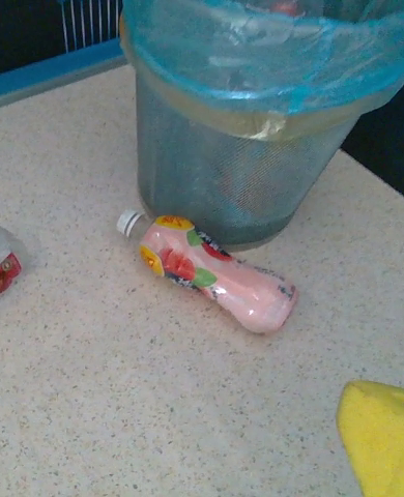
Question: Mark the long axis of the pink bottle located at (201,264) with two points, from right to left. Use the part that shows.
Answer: (287,317) and (121,215)

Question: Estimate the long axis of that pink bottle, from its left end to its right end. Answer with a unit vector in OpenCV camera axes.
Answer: (0.85, 0.51, -0.13)

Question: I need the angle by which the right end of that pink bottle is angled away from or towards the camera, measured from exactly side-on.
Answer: towards by 7 deg

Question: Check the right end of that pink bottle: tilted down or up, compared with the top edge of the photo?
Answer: down

